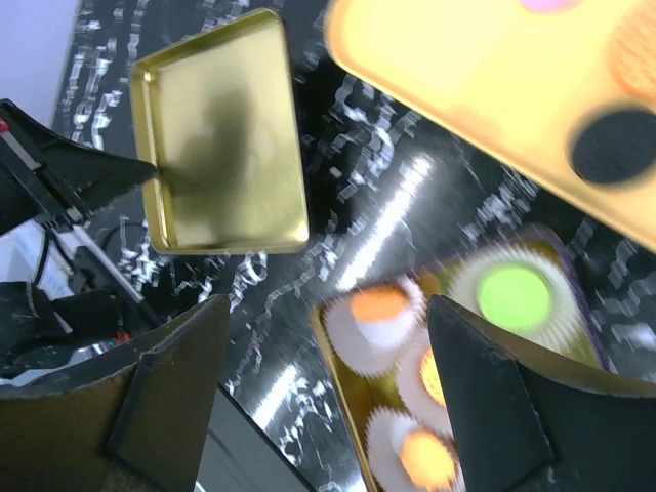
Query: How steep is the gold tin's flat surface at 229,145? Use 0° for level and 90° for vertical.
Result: 3 degrees
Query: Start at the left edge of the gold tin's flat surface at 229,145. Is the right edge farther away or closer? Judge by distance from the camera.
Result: Closer
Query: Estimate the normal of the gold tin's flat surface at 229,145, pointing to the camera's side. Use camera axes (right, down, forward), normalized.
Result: [-0.49, 0.15, -0.86]
